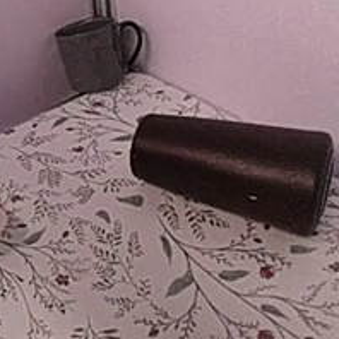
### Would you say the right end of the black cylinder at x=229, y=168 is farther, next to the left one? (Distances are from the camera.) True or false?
false

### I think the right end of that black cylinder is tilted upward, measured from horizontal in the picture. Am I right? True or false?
false

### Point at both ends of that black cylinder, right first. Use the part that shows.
x=327, y=195 and x=132, y=142

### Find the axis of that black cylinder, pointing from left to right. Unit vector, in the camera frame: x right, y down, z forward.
x=0.89, y=0.24, z=-0.40

